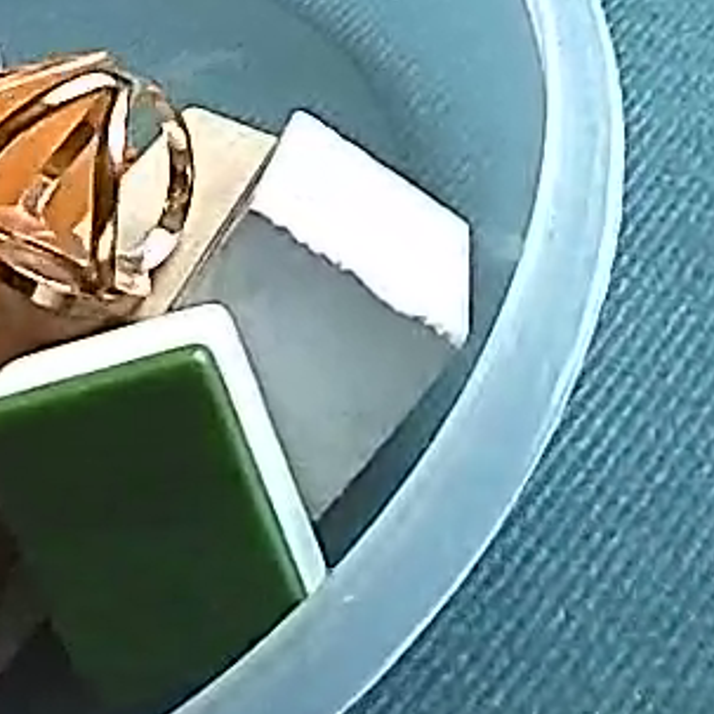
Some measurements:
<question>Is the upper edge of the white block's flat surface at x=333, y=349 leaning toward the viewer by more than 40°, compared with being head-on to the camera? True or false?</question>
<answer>false</answer>
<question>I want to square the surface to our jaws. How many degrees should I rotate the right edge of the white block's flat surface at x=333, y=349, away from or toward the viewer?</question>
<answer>turn it 1° toward the viewer</answer>
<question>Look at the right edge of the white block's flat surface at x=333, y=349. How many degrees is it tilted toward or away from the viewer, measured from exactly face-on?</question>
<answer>1° away</answer>
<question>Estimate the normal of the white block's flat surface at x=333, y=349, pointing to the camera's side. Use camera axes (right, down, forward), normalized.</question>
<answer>(0.03, 0.38, -0.93)</answer>
